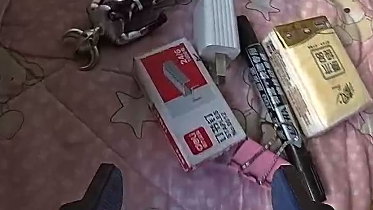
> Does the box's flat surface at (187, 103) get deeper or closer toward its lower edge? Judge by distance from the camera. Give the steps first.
Normal (right, down, forward): x=0.22, y=-0.34, z=-0.92
Result: closer
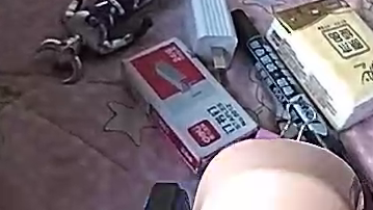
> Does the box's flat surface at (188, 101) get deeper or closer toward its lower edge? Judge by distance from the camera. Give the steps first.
Normal (right, down, forward): x=0.14, y=-0.59, z=-0.79
Result: closer
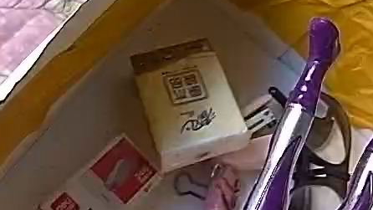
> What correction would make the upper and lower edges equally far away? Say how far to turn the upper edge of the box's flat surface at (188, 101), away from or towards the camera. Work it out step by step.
Normal (right, down, forward): x=0.02, y=-0.53, z=-0.85
Result: turn it 33 degrees towards the camera
